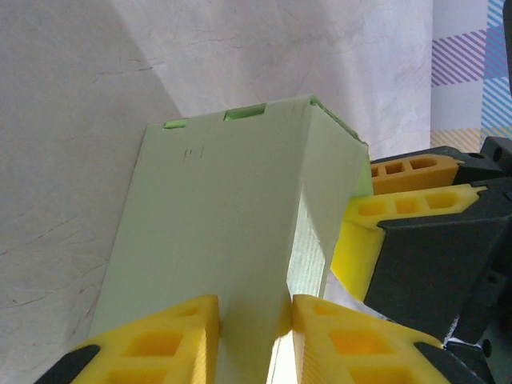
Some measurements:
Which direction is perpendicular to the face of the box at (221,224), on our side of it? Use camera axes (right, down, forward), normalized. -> (-0.63, -0.21, -0.74)
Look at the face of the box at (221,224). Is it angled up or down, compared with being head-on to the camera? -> Up
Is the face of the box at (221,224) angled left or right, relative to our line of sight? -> Left
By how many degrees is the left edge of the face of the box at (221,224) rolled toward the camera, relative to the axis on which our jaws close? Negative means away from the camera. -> -40
